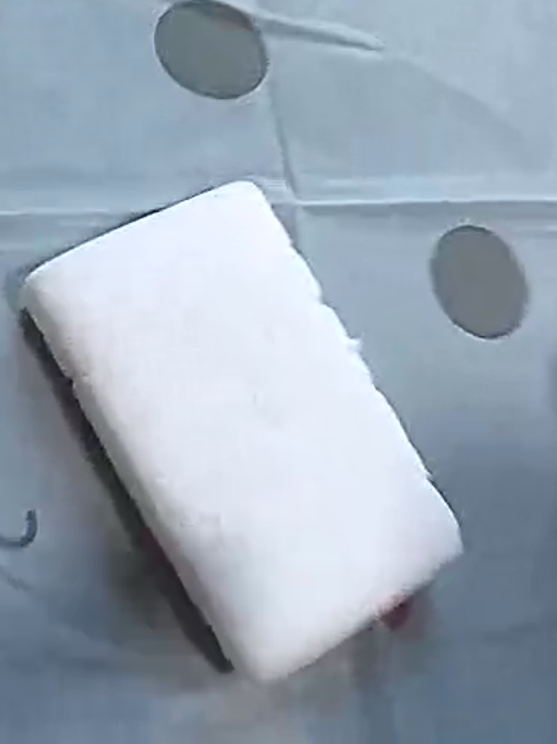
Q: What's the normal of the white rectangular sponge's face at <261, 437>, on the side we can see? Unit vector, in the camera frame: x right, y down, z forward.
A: [0.31, -0.24, -0.92]
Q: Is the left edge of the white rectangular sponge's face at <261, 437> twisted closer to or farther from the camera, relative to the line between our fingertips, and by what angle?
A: 15° closer
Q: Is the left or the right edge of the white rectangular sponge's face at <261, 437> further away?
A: Right
